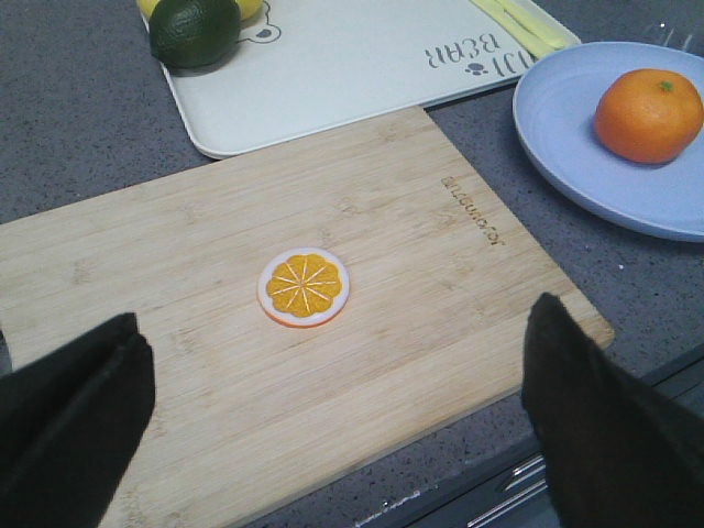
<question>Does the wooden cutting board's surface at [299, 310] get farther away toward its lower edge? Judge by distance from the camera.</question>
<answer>no</answer>
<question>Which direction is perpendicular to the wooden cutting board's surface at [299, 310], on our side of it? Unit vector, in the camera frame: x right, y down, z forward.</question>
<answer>(0.03, -0.58, -0.81)</answer>
